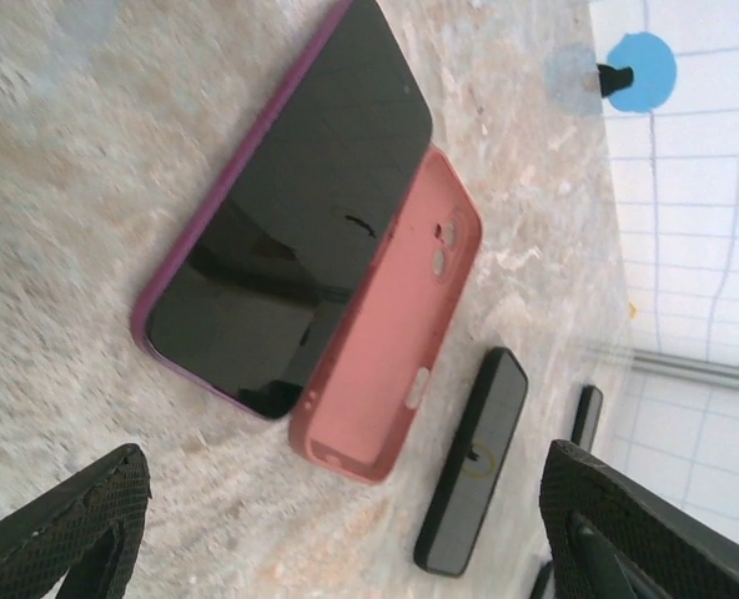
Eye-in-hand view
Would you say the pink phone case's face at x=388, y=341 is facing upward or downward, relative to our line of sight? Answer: down
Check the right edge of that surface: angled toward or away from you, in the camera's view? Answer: away
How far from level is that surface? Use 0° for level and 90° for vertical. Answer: 2 degrees
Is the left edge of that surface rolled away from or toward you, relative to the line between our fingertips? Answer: toward
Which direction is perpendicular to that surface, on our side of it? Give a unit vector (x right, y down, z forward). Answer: (0.79, 0.16, -0.59)
